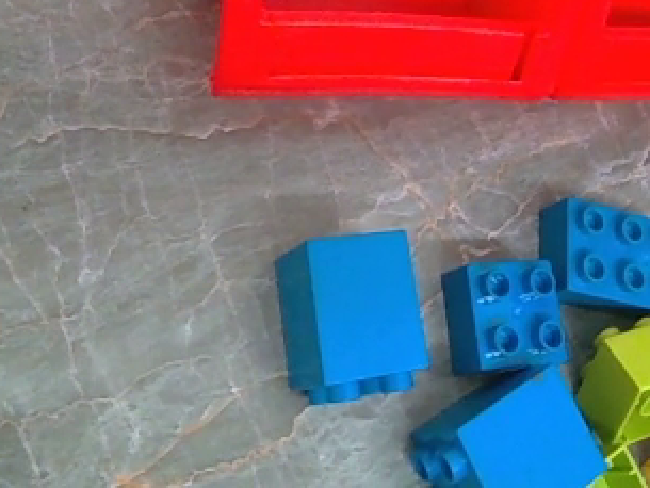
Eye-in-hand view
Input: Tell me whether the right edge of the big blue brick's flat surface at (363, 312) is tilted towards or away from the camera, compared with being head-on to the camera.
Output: away
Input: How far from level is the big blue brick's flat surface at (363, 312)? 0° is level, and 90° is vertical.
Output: 3°
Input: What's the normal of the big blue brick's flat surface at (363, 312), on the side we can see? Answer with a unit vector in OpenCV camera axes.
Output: (0.28, -0.16, -0.95)
